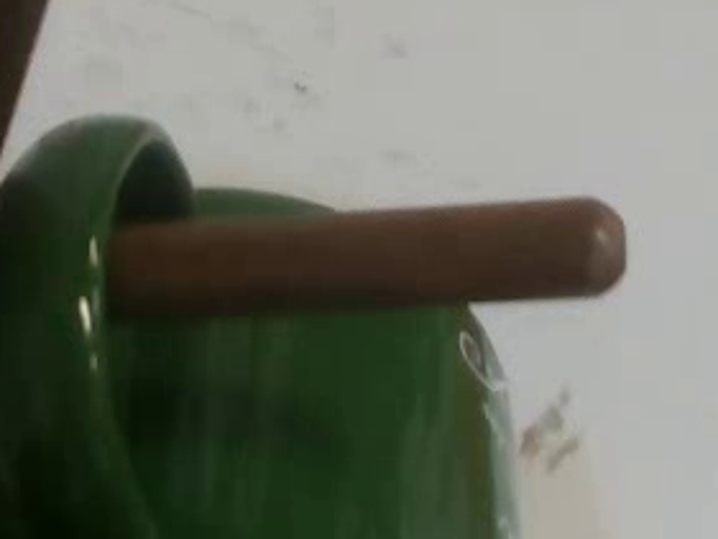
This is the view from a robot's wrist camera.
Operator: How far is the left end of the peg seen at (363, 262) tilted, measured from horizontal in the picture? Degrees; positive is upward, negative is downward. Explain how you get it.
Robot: Ends: left (110, 280); right (625, 244)
Result: -4
